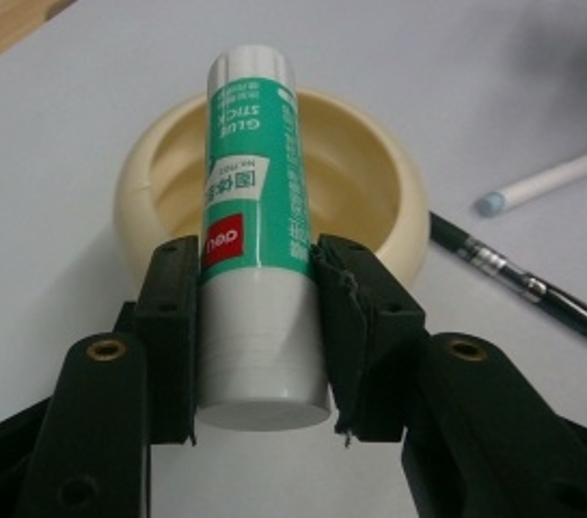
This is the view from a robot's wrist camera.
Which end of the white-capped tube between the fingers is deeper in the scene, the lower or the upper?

upper

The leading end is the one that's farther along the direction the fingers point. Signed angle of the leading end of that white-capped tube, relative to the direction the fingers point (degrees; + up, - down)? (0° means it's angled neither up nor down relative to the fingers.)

45

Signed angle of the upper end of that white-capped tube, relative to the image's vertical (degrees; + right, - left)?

-1

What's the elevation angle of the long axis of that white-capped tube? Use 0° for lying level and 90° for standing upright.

2°

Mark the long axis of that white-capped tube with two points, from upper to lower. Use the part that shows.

(253,45) and (258,428)

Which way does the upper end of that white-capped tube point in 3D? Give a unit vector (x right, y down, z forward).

[-0.04, -0.89, 0.46]

